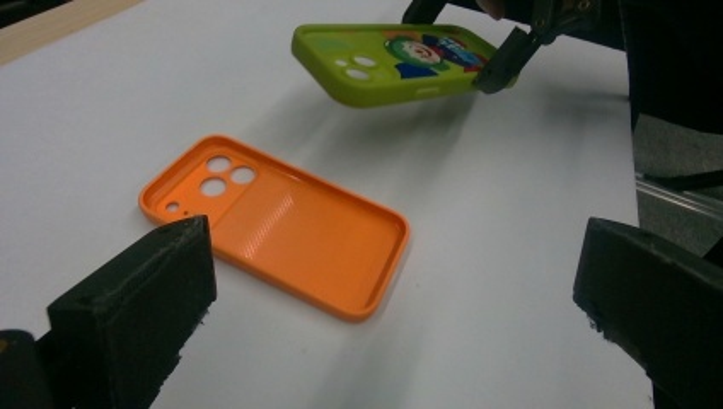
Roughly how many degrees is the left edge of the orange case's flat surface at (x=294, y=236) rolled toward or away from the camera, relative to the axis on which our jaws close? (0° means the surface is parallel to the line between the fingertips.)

7 degrees toward the camera

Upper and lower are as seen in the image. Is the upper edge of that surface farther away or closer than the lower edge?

Farther away

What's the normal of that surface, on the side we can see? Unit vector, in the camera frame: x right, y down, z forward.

[0.12, -0.61, -0.78]

